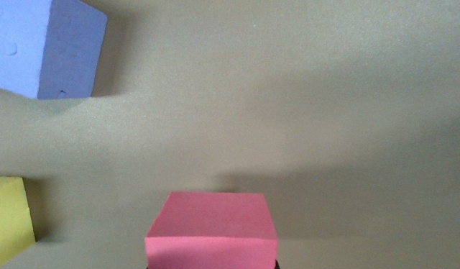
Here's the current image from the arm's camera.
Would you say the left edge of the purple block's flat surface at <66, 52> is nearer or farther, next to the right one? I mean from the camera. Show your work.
Normal (right, down, forward): [0.93, 0.36, -0.01]
Result: nearer
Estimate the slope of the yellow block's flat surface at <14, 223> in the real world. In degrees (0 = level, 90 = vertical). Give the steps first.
Normal (right, down, forward): [1.00, 0.03, -0.08]
Up: [-0.06, 0.15, -0.99]
Result: 89 degrees
